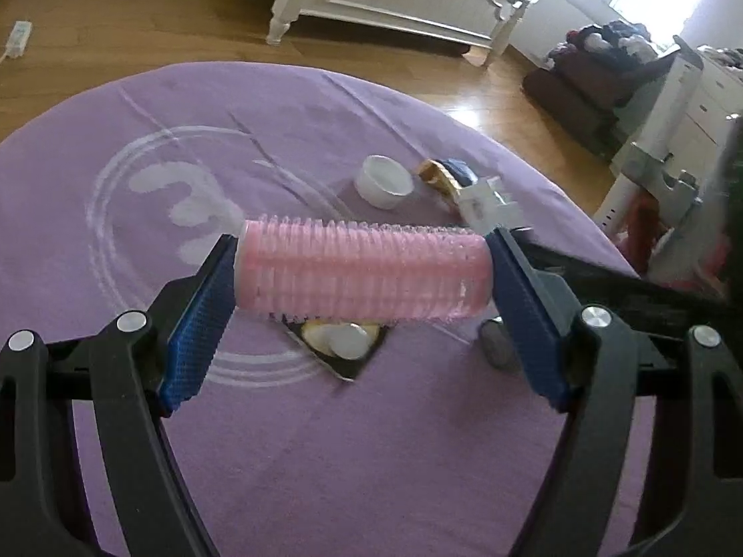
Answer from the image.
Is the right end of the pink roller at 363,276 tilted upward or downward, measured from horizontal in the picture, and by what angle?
Down by 1°.
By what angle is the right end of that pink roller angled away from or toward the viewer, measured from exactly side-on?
Away by 7°.
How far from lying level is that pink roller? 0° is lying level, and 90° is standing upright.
22°.
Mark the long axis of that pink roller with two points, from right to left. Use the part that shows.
492,272 and 234,270
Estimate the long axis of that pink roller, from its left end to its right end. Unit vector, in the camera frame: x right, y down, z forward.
(0.99, 0.01, 0.12)
